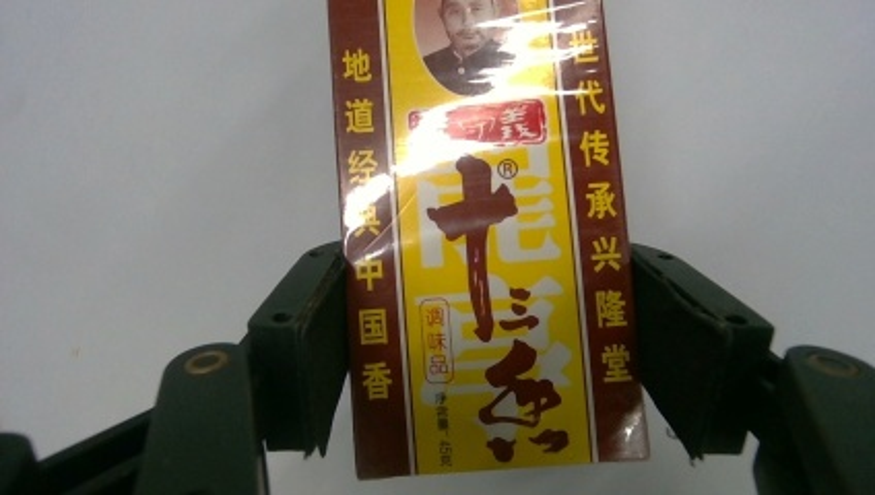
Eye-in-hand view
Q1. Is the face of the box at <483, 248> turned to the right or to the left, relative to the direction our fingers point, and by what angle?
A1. left by 3 degrees

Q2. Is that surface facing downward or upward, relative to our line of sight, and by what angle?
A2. up by 4 degrees

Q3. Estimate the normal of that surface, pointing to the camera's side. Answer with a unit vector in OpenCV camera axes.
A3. x=-0.05, y=-0.07, z=-1.00

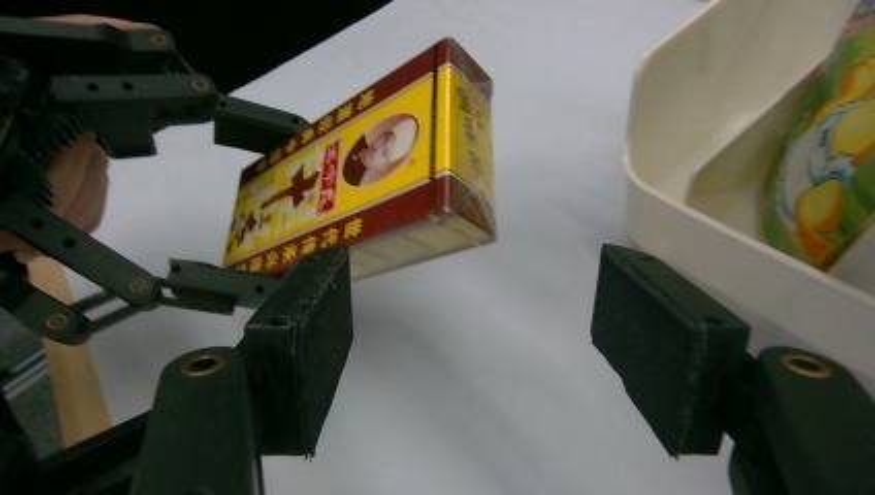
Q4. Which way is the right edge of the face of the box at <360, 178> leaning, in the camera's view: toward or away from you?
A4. toward

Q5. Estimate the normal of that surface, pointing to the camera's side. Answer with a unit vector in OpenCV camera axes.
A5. x=-0.62, y=-0.28, z=-0.73

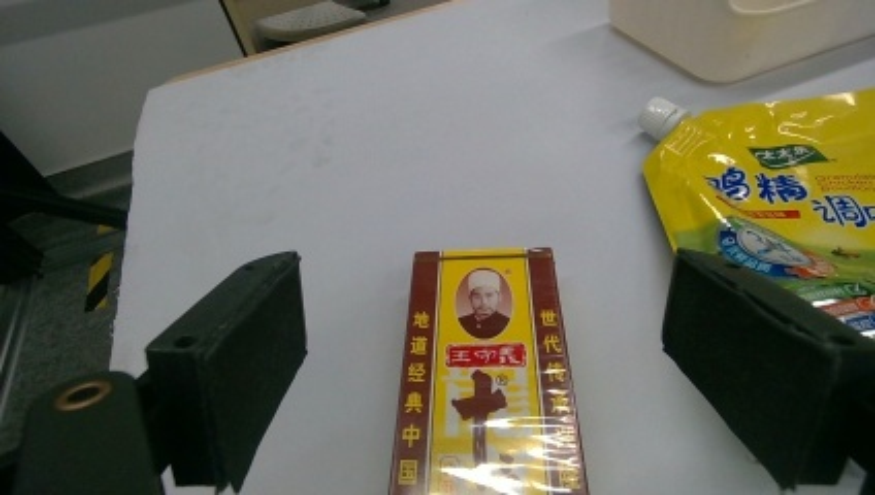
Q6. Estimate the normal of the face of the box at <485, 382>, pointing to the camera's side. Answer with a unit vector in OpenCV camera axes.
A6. x=-0.09, y=-0.66, z=-0.74

